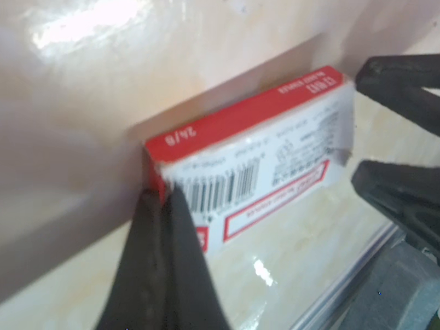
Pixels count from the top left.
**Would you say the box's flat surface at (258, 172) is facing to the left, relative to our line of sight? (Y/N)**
N

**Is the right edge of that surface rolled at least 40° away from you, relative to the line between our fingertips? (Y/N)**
N

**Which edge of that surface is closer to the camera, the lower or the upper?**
the upper edge

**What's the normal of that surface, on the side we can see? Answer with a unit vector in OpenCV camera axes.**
(0.59, 0.58, -0.56)

